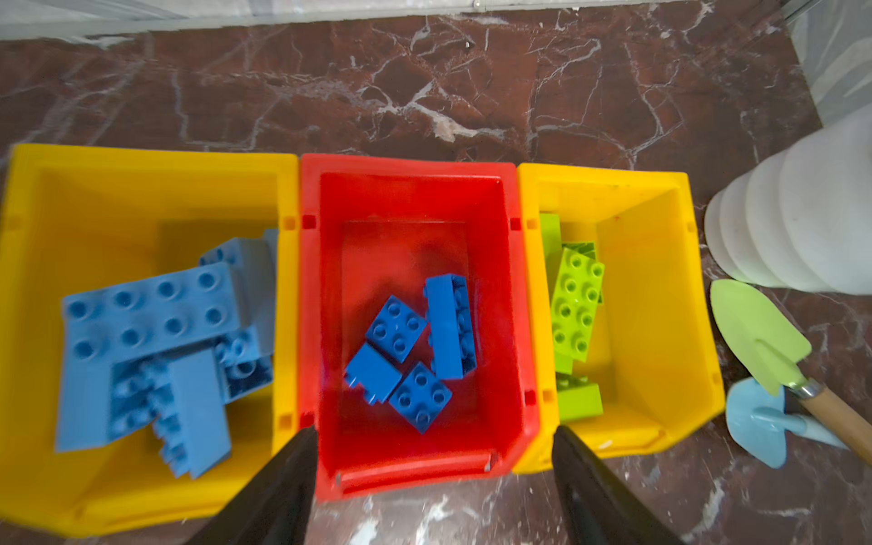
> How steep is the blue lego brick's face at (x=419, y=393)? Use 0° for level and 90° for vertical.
3 degrees.
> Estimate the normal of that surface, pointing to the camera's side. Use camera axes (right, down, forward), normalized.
(0.13, -0.12, -0.98)
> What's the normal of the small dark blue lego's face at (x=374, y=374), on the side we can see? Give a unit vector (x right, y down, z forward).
(0.22, -0.12, -0.97)
